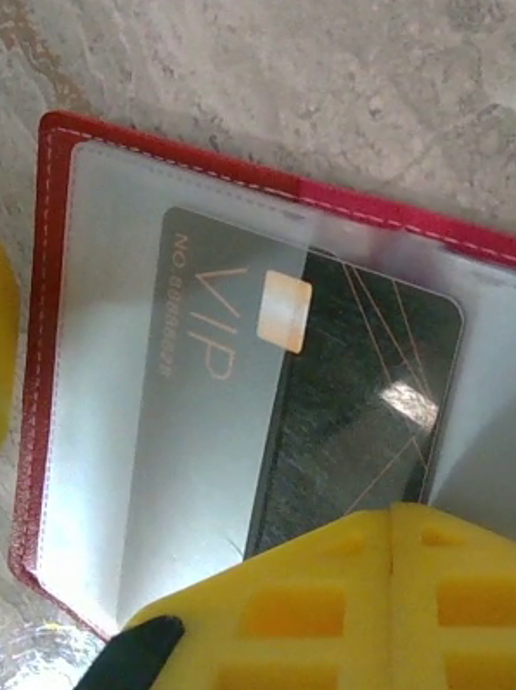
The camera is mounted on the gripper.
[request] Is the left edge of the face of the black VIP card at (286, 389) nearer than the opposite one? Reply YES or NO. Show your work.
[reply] Normal (right, down, forward): (-0.62, 0.19, -0.76)
Result: NO
